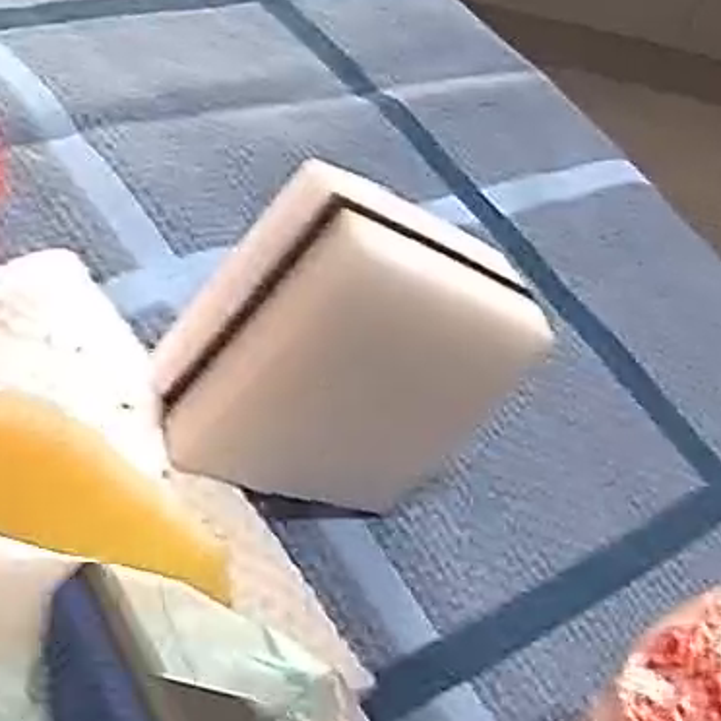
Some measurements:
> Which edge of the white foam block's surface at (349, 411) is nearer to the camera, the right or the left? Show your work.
Normal (right, down, forward): (0.32, 0.69, -0.64)
Result: Left
